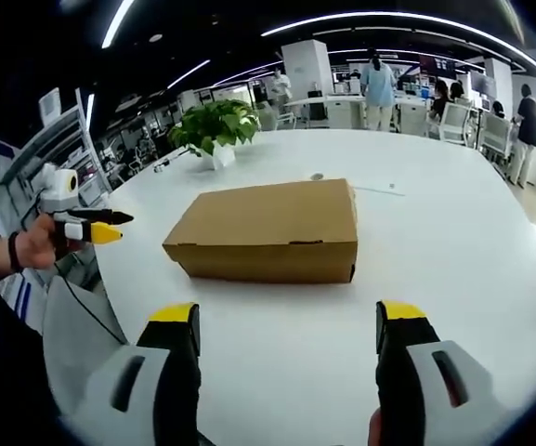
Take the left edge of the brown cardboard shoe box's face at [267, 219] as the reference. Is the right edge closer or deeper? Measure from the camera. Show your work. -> Normal (right, down, forward): [-0.24, -0.76, -0.60]
Result: Closer
